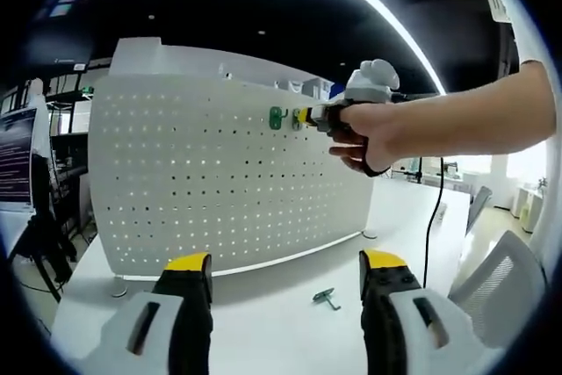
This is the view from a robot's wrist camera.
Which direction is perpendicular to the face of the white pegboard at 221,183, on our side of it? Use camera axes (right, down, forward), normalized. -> [0.51, 0.22, -0.83]
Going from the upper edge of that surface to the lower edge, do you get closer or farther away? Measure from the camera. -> Farther away
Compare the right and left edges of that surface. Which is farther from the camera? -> The right edge
